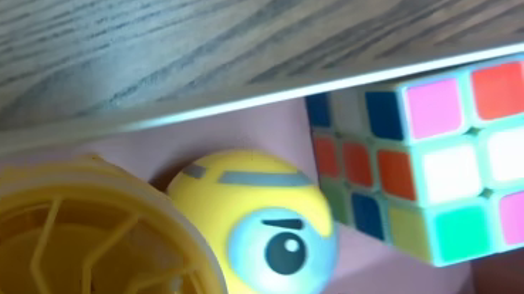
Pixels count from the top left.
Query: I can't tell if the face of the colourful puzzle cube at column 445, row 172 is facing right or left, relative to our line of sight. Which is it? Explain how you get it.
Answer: Normal (right, down, forward): [0.34, 0.05, -0.94]
Result: right
